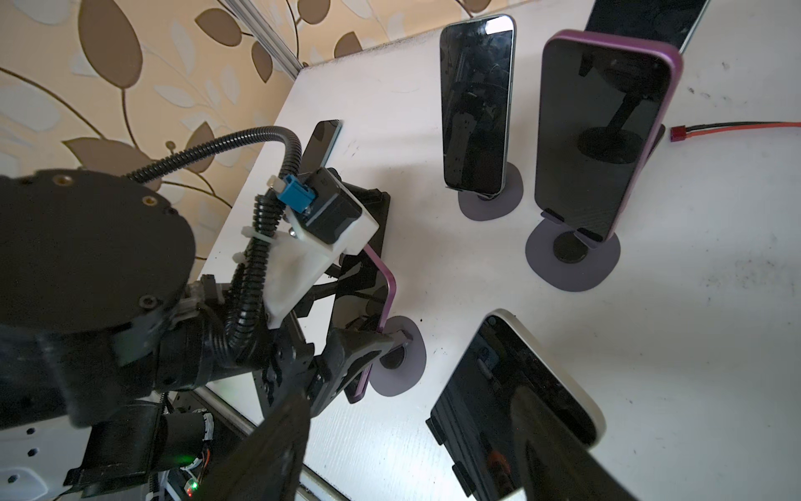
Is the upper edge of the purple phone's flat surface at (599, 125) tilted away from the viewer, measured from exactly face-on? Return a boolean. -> False
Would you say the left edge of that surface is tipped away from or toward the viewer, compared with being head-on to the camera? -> Away from the viewer.
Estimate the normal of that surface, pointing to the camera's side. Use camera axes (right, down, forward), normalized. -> (-0.73, 0.68, -0.13)
